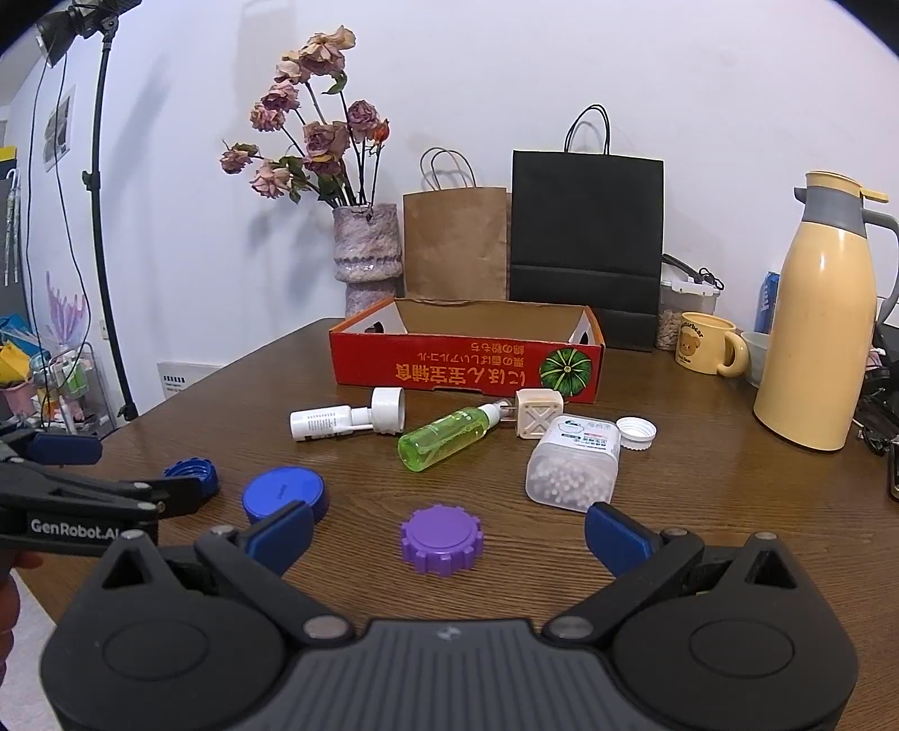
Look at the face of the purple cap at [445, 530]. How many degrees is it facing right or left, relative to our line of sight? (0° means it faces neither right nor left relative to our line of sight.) 0 degrees.
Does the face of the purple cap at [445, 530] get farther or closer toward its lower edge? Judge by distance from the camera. Closer.
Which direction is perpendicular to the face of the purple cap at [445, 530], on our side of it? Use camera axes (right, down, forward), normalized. [0.01, -0.94, -0.35]
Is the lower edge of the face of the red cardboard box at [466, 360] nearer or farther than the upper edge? Farther.
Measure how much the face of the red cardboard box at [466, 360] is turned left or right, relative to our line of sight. 12 degrees left.
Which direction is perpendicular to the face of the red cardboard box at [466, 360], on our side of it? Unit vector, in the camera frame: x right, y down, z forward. [-0.23, 0.37, -0.90]
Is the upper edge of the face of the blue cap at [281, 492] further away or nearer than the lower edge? Further away.
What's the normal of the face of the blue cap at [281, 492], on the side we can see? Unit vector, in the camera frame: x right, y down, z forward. [-0.02, -0.94, -0.34]
